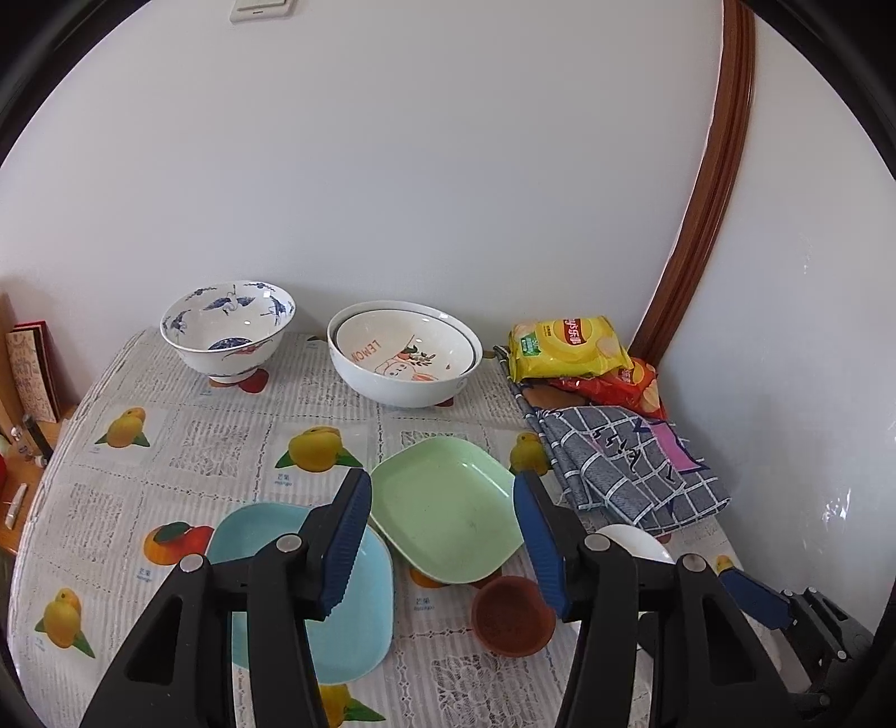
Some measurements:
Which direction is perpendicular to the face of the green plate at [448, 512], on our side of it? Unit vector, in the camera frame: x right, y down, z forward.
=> x=0.23, y=-0.81, z=-0.55
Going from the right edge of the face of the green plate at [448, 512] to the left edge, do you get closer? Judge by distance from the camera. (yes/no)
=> yes
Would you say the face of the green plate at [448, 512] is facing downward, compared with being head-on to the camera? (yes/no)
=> no
